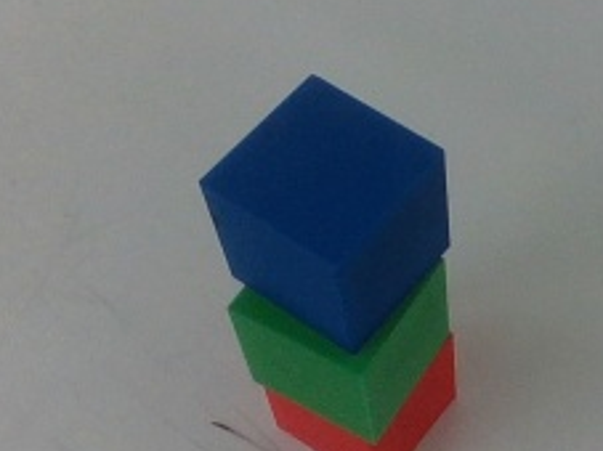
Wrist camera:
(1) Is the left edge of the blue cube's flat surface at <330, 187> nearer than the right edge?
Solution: No.
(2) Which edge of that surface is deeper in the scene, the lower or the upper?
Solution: Upper.
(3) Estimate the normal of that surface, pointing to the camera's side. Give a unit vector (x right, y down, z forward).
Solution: x=-0.16, y=-0.49, z=-0.86
